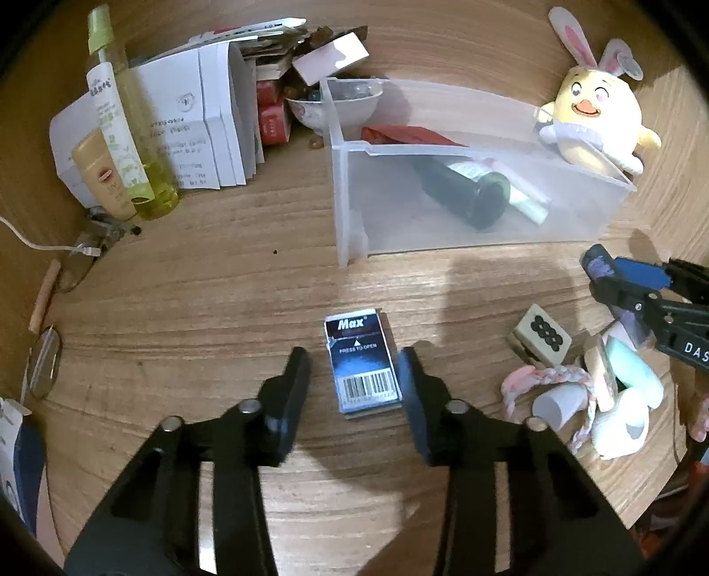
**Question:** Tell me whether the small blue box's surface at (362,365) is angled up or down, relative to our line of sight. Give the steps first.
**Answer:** Normal (right, down, forward): [-0.01, -0.58, -0.82]
Result: up

